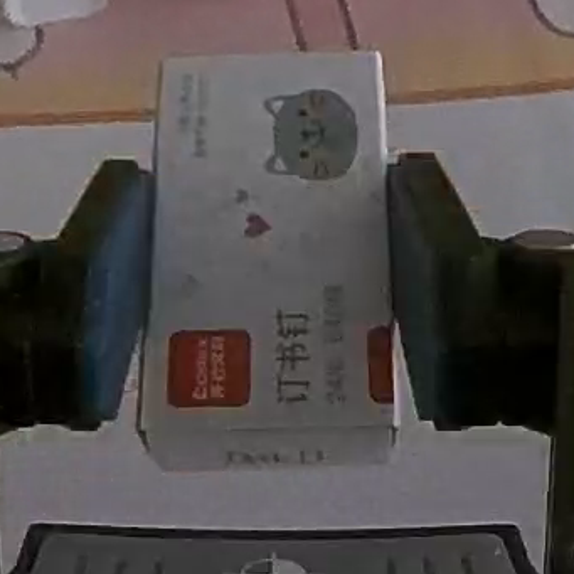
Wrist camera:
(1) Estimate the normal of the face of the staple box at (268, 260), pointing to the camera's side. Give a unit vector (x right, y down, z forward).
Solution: [0.00, -0.35, -0.94]
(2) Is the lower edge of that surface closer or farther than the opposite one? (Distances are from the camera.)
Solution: closer
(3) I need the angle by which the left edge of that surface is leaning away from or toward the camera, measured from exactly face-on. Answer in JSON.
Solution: {"direction": "away", "degrees": 1}
